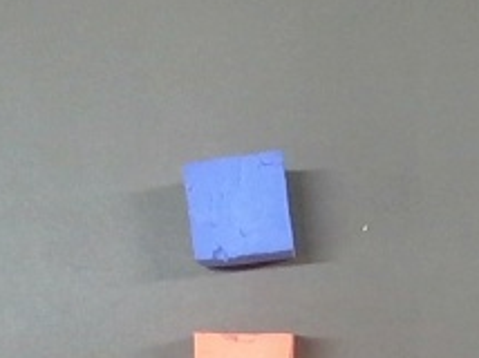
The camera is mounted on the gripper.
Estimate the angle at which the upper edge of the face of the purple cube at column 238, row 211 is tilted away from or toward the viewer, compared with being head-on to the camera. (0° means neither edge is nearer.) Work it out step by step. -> Normal (right, down, forward): (-0.06, -0.15, -0.99)
Result: 7° away
